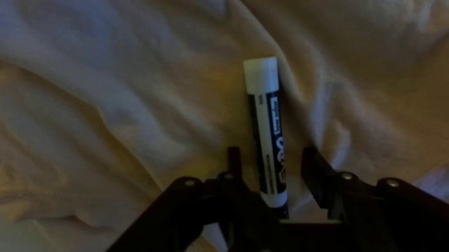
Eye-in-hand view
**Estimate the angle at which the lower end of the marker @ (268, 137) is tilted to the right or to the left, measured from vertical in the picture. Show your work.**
Ends: lower (276, 219); upper (259, 58)
Result: 6° right

